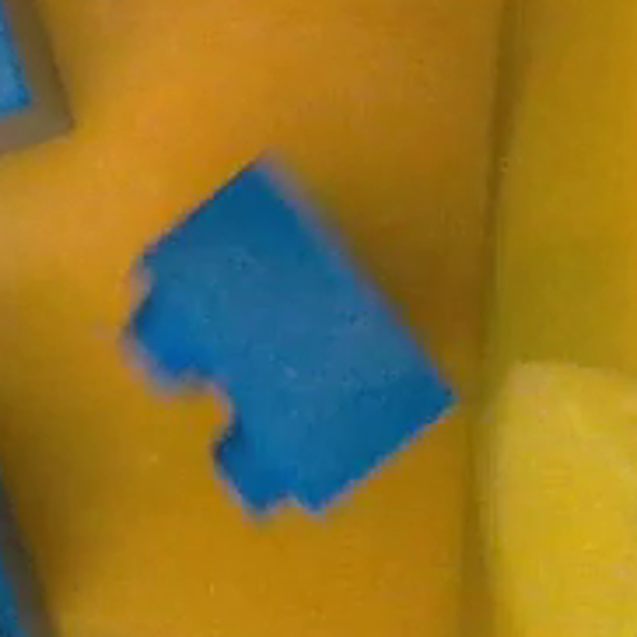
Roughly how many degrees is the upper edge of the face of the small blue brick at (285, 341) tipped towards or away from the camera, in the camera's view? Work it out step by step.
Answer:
Normal (right, down, forward): [0.02, 0.07, -1.00]
Result: towards the camera by 5°
